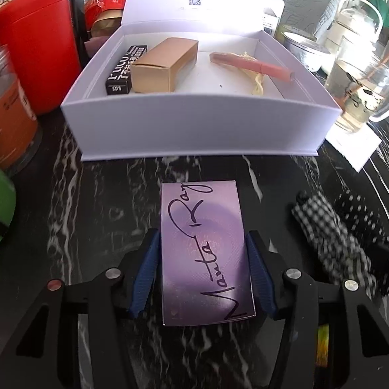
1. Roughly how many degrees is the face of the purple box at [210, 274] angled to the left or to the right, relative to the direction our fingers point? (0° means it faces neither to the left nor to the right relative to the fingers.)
right by 5 degrees
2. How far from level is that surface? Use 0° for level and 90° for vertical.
3 degrees
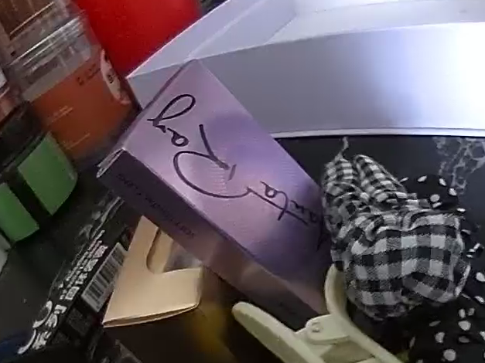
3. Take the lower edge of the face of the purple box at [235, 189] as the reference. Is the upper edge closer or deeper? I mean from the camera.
deeper
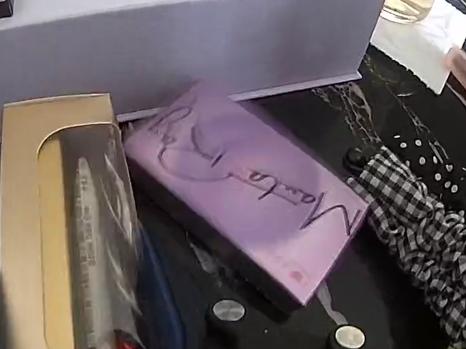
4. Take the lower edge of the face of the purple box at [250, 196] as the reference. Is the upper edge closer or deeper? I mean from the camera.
deeper
